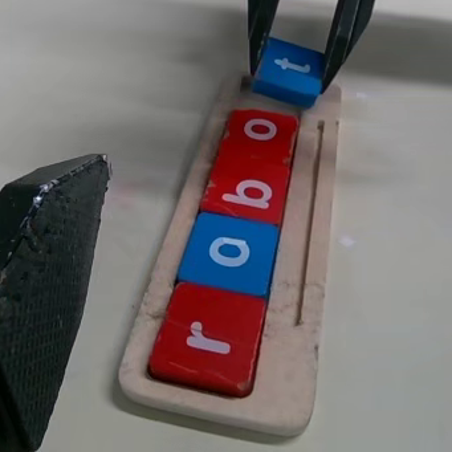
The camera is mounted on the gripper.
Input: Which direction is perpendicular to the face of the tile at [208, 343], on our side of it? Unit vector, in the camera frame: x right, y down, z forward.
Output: [0.03, -0.61, -0.79]
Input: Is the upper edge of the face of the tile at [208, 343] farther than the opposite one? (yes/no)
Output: Yes.
